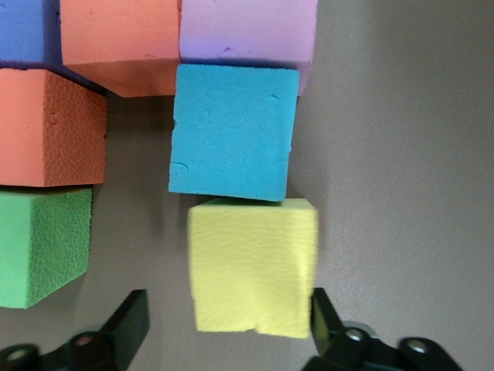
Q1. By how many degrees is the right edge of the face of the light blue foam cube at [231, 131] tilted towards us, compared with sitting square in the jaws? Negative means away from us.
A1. 5

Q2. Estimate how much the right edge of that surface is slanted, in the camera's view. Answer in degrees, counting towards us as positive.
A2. 8

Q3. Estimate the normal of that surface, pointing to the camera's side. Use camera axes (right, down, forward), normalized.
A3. x=-0.09, y=0.01, z=-1.00

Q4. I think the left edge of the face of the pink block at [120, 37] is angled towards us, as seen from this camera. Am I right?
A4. No

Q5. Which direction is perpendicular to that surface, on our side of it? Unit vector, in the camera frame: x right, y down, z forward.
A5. x=-0.10, y=0.03, z=-0.99

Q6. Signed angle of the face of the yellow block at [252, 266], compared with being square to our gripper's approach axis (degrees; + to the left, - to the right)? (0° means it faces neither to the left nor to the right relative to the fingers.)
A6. 5

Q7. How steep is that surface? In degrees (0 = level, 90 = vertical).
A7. 0 degrees

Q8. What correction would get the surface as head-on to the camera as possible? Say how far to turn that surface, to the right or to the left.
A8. Turn it 4 degrees to the right

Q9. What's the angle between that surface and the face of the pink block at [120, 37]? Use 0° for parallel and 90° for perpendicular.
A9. 1 degree

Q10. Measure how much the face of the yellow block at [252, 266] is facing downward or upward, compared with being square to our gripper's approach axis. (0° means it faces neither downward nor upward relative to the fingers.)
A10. 5 degrees upward

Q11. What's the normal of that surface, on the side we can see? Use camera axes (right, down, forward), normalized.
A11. x=-0.09, y=0.02, z=-1.00

